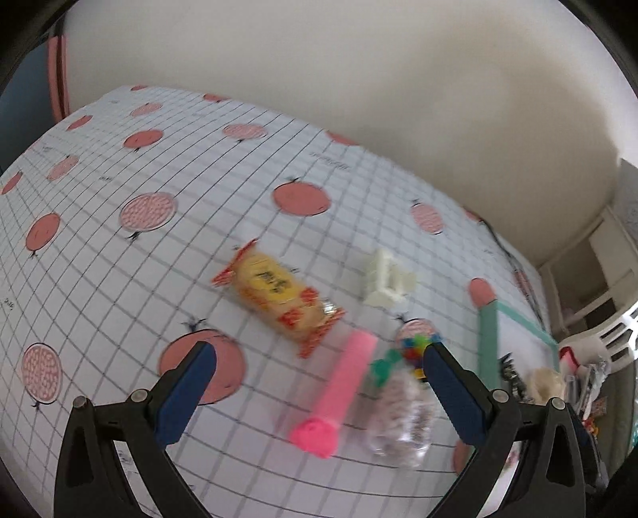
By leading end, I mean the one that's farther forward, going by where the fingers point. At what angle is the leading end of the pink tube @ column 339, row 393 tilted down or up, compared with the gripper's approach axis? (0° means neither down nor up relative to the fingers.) 34 degrees up
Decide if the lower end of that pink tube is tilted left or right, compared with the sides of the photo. Left
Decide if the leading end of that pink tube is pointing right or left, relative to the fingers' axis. Right
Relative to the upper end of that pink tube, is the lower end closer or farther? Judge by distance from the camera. Closer
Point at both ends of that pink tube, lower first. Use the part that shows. column 309, row 453 and column 366, row 331
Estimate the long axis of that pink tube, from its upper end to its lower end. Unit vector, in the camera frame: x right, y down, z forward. x=-0.43, y=0.64, z=-0.63
